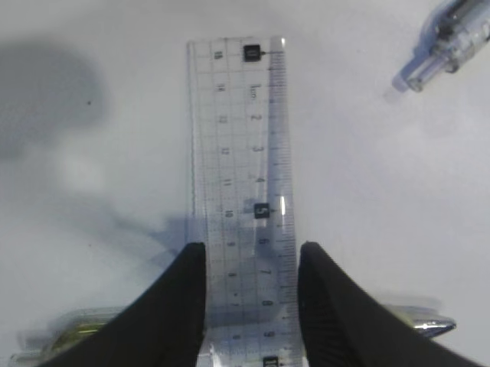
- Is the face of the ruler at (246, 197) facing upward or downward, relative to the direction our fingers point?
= Upward.
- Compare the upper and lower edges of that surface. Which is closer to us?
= The upper edge.
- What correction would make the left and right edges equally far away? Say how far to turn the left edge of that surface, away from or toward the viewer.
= Turn it 3 degrees away from the viewer.
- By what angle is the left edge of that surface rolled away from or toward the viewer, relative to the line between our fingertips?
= 3 degrees toward the viewer.
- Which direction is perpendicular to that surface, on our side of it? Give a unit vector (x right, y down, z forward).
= x=0.05, y=0.15, z=-0.99
